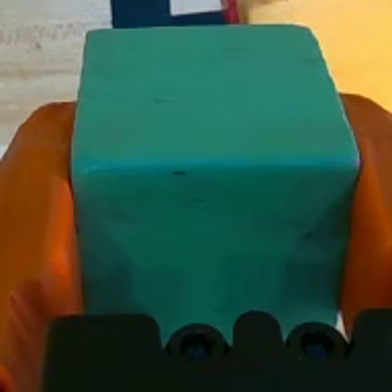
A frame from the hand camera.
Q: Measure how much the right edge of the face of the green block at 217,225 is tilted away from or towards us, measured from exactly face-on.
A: away from us by 6°
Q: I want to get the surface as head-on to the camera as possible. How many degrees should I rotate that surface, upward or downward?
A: turn it upward by 43°
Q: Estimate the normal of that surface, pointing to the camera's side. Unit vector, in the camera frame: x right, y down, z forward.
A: x=0.06, y=0.65, z=-0.76
